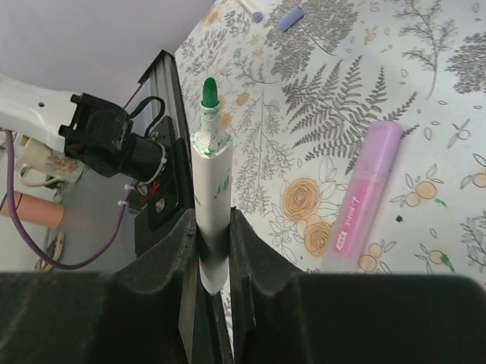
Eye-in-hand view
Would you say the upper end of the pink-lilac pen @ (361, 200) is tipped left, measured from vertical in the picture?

Nope

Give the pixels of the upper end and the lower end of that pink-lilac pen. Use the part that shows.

(388, 120) and (334, 277)

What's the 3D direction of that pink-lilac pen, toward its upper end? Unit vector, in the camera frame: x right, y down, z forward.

(0.35, -0.94, 0.06)

